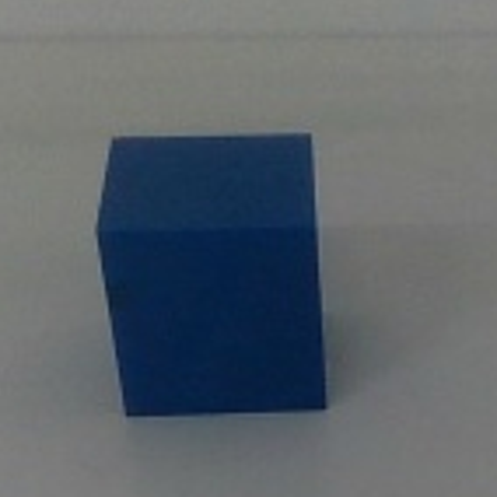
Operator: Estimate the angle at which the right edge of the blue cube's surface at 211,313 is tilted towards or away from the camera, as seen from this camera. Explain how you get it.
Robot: Normal (right, down, forward): (-0.01, 0.46, -0.89)
Result: Towards by 2°
